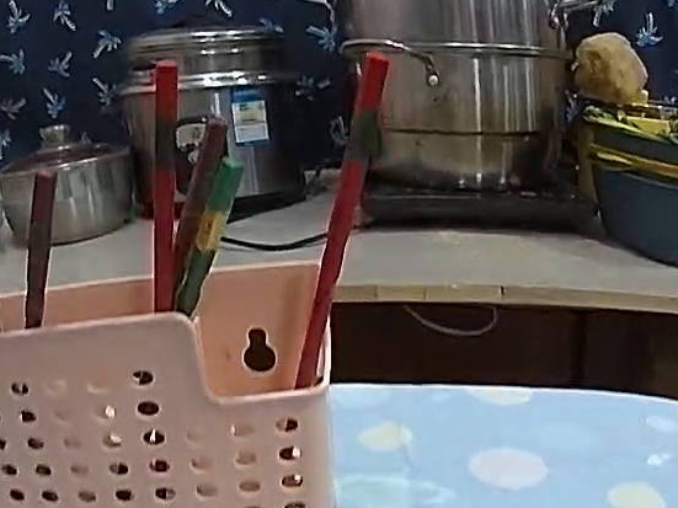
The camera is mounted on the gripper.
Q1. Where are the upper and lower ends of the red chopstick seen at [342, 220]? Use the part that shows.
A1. [379, 53] and [302, 389]

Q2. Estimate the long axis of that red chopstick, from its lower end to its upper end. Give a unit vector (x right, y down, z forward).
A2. (0.22, -0.88, -0.42)

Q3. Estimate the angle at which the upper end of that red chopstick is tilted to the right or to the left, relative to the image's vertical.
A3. 13 deg right.

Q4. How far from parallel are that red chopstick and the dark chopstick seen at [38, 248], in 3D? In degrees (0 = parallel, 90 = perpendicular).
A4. 10 deg.

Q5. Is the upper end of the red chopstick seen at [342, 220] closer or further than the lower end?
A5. Closer.

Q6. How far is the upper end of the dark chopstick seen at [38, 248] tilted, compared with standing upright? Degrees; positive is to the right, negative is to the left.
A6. 16

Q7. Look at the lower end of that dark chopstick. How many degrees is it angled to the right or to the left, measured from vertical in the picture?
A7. 5 deg left.

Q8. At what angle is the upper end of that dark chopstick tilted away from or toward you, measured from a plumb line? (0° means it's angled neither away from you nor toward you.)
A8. 25 deg toward.

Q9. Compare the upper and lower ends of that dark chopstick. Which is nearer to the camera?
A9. Upper.

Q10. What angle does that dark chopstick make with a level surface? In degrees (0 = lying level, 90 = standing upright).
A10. 61 deg.

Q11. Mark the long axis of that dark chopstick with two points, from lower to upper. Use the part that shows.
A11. [32, 328] and [46, 168]

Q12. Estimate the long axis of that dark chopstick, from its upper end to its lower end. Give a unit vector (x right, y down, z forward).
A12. (-0.33, 0.80, 0.51)

